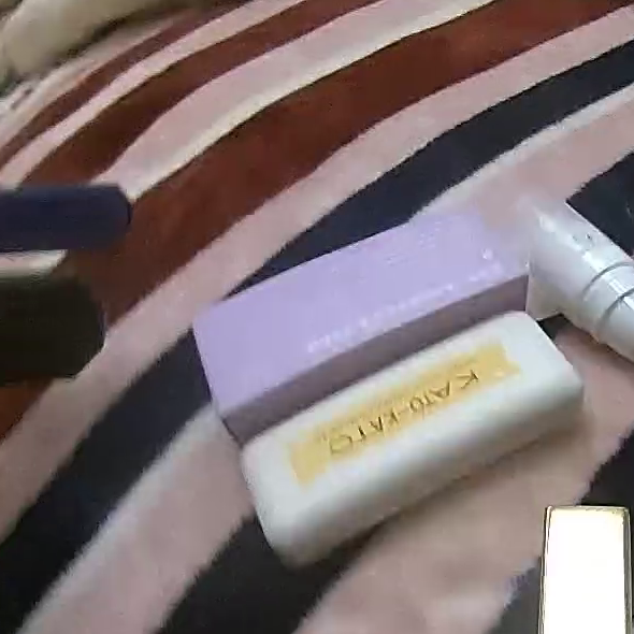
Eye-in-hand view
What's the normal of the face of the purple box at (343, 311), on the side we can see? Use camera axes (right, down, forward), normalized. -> [-0.26, -0.64, -0.72]
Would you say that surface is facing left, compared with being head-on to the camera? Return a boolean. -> True
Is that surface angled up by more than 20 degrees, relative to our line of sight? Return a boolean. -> True
